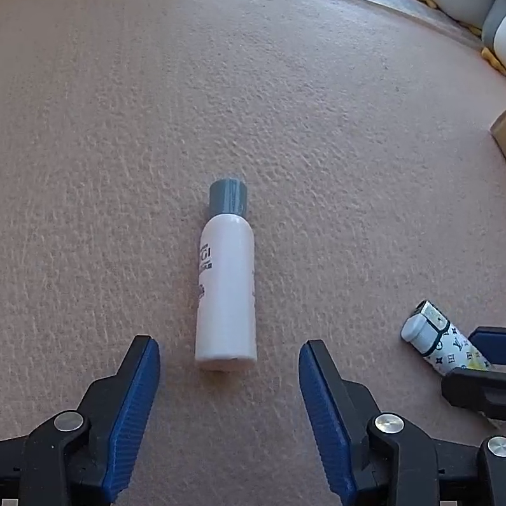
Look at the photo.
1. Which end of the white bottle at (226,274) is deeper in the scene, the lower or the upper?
upper
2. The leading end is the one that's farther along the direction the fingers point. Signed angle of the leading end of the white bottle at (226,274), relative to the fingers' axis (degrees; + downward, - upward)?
-43
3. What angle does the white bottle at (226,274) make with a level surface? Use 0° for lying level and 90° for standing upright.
4°
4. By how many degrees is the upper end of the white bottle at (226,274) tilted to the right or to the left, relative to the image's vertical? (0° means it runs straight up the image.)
2° right
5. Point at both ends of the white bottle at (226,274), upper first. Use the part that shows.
(230,177) and (222,371)
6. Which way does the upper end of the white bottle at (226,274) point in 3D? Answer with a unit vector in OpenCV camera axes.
x=0.00, y=-0.86, z=0.51
